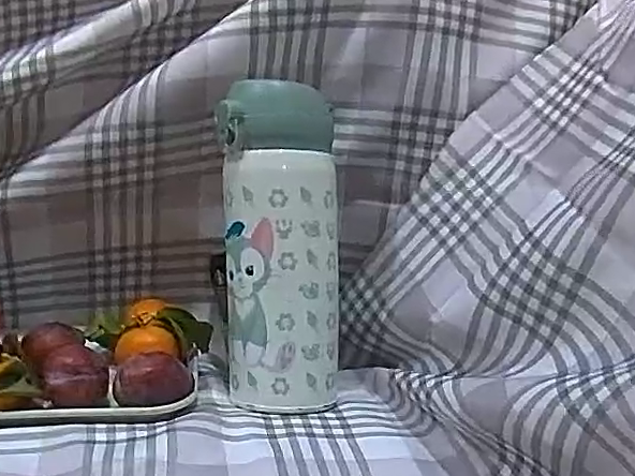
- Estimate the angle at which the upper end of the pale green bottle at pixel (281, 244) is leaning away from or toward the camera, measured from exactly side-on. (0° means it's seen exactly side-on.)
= 1 degree toward
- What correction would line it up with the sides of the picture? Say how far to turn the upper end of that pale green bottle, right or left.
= turn it 3 degrees right
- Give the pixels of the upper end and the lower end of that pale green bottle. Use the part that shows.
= (270, 77) and (287, 413)
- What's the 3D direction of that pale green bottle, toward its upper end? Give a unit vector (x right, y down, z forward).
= (-0.02, -1.00, -0.01)
